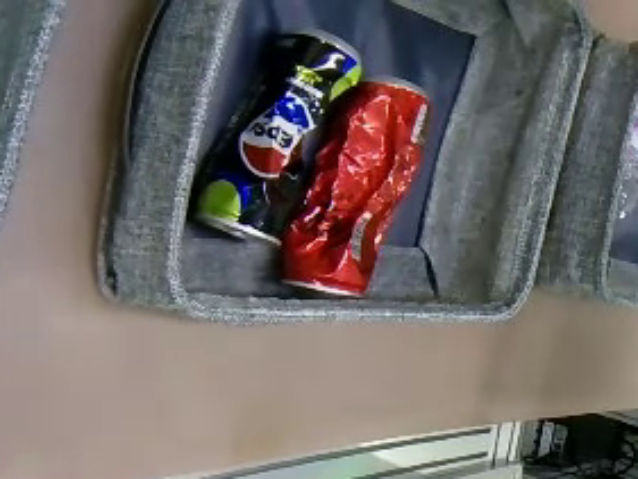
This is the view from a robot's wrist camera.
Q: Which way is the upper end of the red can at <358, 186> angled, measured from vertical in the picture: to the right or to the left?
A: right
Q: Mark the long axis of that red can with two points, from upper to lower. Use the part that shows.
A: <403, 81> and <318, 292>
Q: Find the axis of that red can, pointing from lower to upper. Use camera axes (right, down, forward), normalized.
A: [0.33, -0.94, 0.06]
